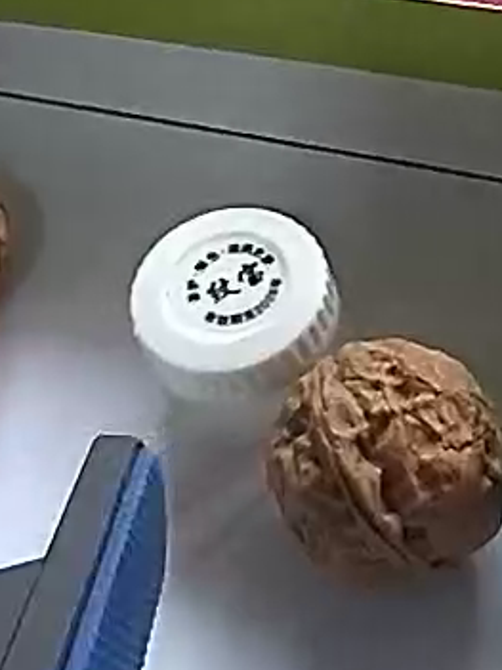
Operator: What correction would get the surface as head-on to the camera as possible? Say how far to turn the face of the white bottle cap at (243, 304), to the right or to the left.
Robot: turn it 16° right
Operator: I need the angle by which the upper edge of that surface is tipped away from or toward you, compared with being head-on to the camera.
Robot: 33° away
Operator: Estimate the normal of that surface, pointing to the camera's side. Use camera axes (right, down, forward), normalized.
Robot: [-0.24, -0.51, -0.83]
